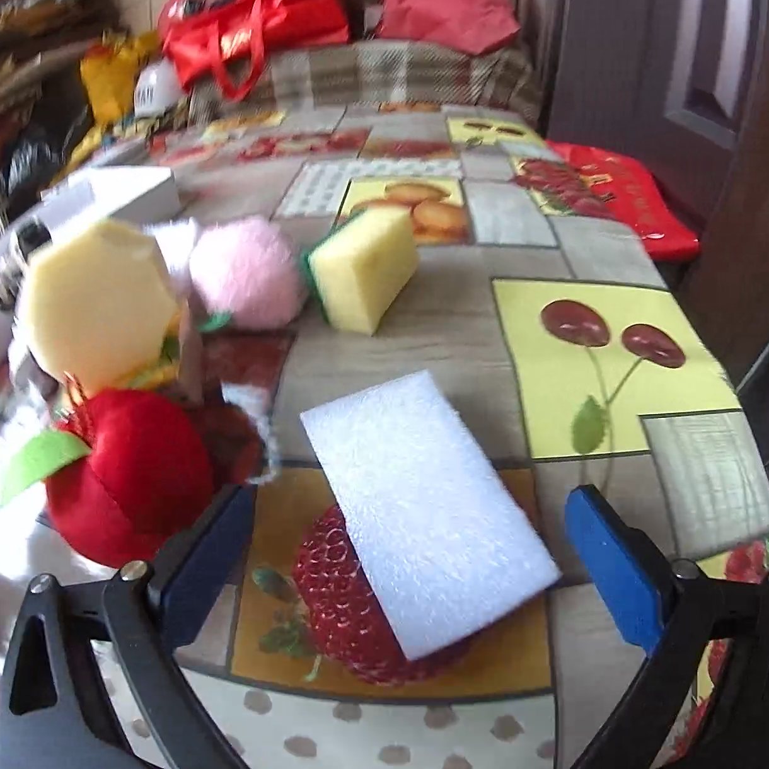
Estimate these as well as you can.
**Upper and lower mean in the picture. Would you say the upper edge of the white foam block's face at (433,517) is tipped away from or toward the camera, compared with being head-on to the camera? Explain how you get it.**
Normal (right, down, forward): x=-0.06, y=-0.60, z=-0.80
Result: away from the camera

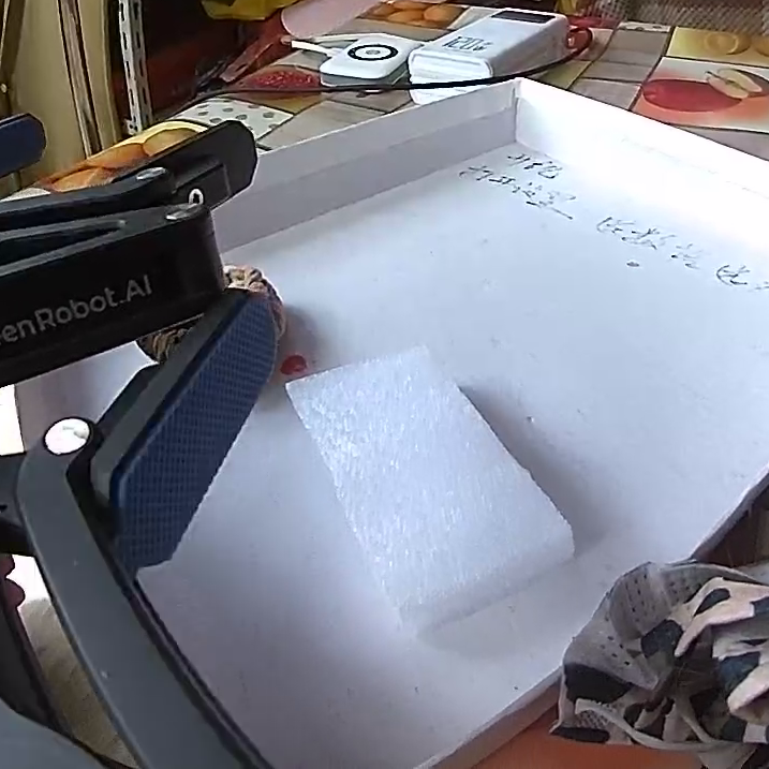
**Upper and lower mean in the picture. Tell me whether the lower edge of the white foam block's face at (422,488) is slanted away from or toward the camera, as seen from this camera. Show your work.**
Normal (right, down, forward): x=-0.14, y=-0.67, z=-0.73
Result: toward the camera

